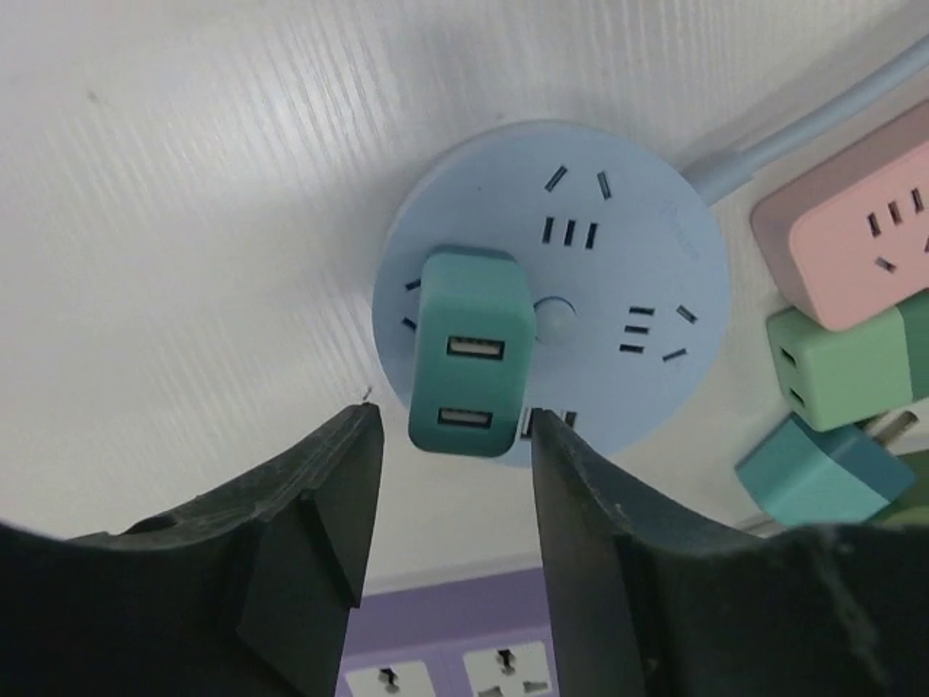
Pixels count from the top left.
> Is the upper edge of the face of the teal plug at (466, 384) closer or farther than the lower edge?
Closer
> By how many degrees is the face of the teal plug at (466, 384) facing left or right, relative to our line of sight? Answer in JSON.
{"direction": "left", "degrees": 2}
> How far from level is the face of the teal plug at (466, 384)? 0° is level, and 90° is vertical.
5°
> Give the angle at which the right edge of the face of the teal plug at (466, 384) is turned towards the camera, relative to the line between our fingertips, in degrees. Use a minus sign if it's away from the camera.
0
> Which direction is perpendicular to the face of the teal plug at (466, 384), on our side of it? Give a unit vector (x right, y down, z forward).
(-0.03, 0.36, -0.93)
